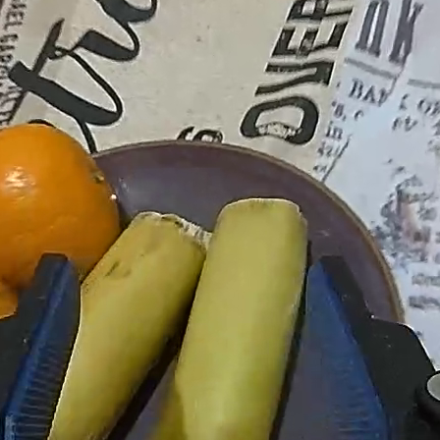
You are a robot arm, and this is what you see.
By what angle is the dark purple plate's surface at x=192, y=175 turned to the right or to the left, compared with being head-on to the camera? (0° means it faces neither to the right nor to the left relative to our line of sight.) left by 15 degrees
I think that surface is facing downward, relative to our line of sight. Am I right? no
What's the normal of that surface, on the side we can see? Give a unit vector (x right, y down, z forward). (-0.20, -0.37, -0.91)
